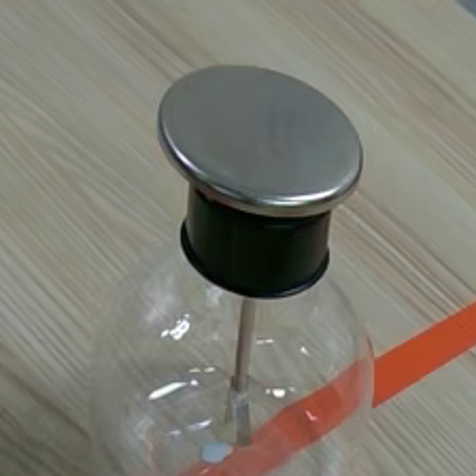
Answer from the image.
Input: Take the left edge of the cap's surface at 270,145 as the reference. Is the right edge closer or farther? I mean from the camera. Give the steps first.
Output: Normal (right, down, forward): (0.10, -0.69, -0.71)
Result: Farther.
